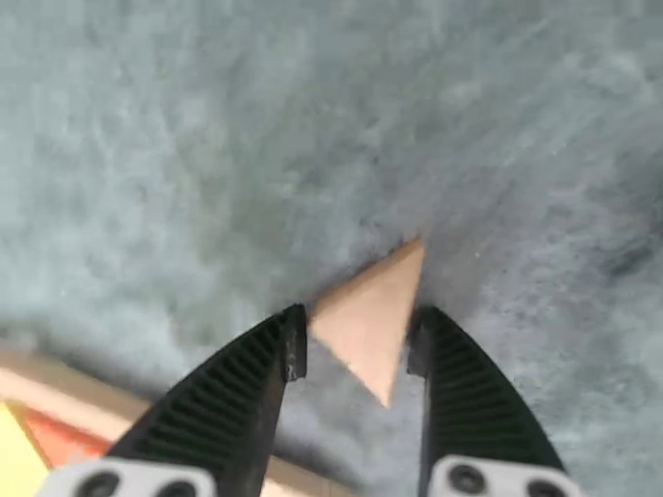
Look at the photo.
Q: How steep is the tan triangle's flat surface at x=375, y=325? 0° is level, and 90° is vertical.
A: 1°
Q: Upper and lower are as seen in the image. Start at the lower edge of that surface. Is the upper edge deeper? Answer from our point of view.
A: no
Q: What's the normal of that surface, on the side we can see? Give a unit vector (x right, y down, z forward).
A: x=-0.09, y=0.36, z=-0.93
